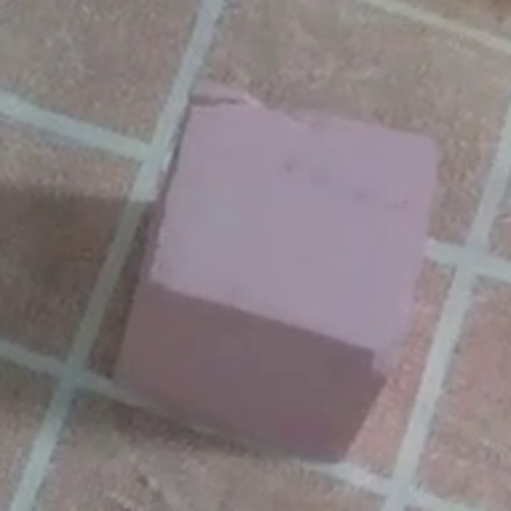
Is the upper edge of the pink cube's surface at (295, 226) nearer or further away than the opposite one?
Further away
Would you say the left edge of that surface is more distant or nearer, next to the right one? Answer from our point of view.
Nearer
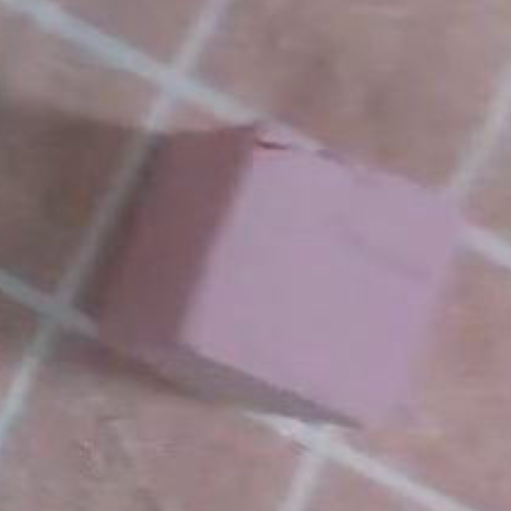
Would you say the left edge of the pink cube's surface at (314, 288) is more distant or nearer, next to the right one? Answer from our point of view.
Nearer
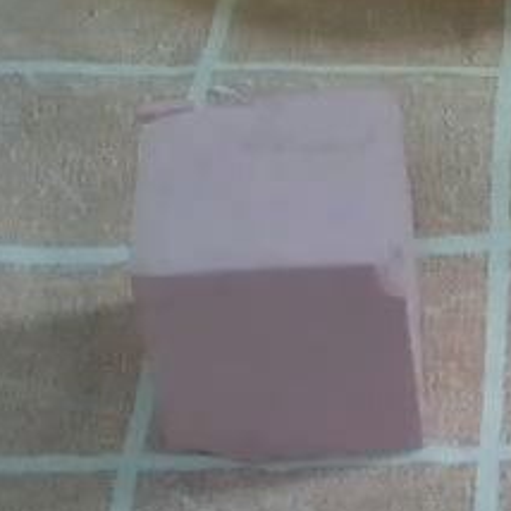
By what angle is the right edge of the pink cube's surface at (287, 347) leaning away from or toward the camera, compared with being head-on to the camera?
4 deg toward
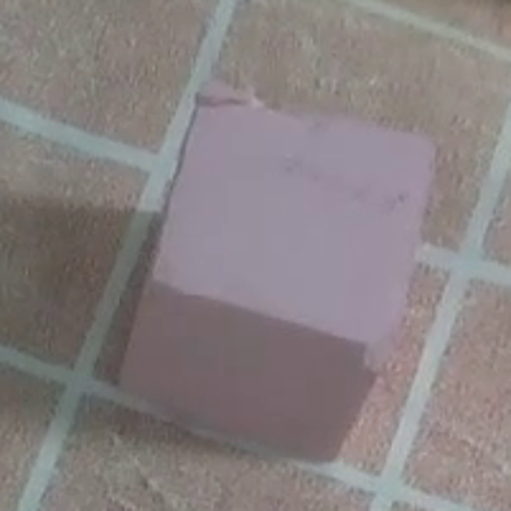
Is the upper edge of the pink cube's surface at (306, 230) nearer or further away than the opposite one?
Further away
